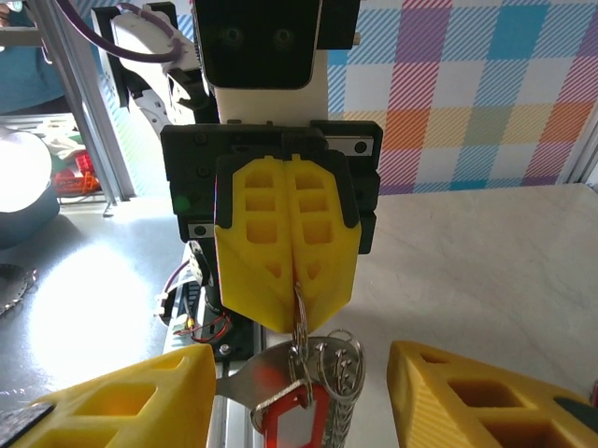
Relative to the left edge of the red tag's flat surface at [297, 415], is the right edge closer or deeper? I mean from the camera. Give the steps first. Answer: Normal (right, down, forward): x=0.18, y=0.37, z=-0.91
Result: deeper
